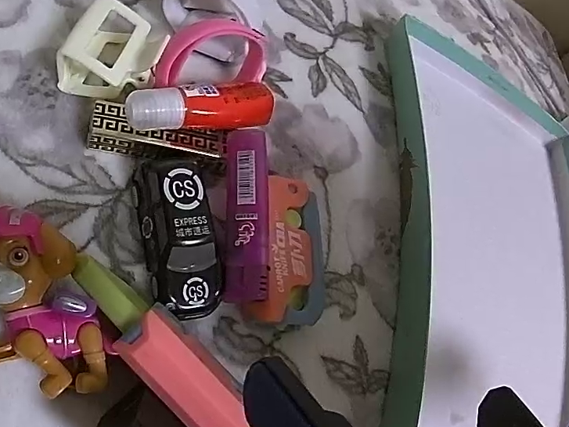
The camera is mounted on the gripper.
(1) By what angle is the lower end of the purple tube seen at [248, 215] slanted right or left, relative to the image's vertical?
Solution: 1° right
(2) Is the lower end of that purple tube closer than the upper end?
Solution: Yes
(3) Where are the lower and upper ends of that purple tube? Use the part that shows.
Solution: [247, 302] and [244, 128]
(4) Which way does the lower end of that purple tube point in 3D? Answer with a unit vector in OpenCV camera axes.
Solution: (0.04, 0.94, -0.34)
